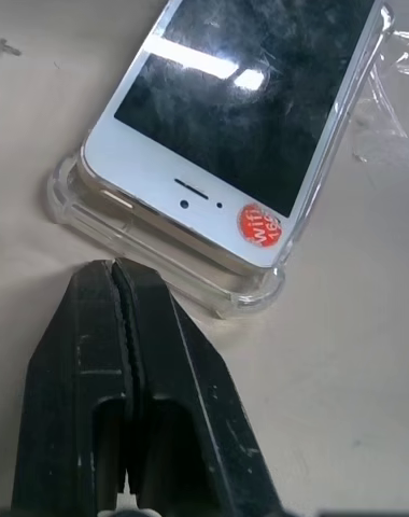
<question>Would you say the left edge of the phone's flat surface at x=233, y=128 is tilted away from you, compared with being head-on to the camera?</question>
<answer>no</answer>
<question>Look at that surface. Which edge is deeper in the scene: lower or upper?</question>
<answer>upper</answer>
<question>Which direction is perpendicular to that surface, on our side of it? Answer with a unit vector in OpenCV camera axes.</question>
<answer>x=0.39, y=-0.28, z=-0.88</answer>
